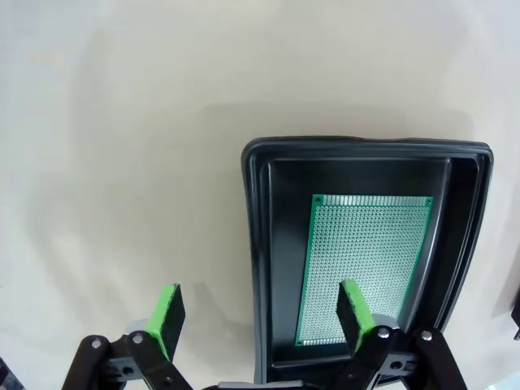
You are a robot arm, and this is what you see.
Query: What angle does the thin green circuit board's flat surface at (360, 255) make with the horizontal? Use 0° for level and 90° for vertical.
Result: 0°
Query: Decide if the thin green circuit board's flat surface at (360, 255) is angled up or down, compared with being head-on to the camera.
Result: down
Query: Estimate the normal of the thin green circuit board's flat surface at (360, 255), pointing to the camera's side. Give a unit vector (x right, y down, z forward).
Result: x=0.03, y=0.34, z=-0.94
